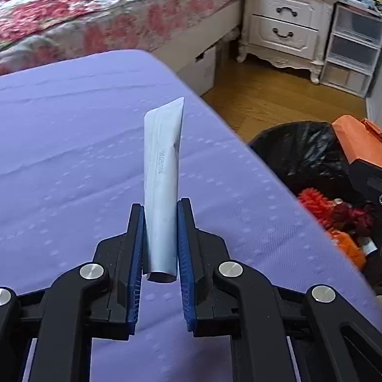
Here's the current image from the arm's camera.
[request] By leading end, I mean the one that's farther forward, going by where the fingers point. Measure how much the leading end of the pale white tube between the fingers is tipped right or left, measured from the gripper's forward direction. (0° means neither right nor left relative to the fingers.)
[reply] right by 2 deg
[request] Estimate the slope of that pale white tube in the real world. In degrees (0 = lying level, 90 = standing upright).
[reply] 5 deg
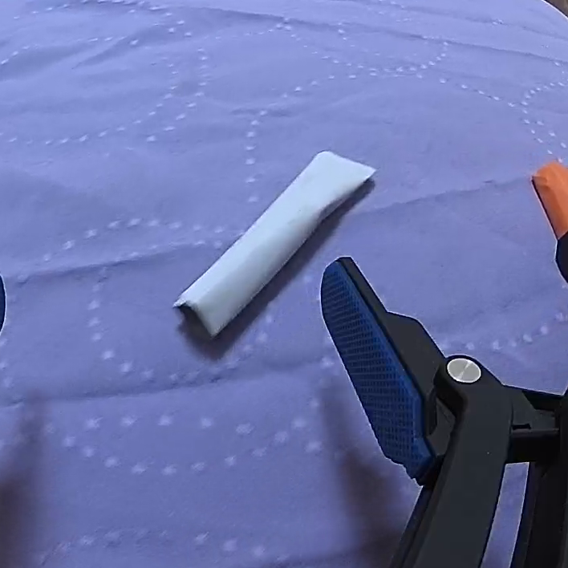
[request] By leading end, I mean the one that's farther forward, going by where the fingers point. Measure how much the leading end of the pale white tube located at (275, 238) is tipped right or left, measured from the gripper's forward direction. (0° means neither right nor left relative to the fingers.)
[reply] right by 46 deg
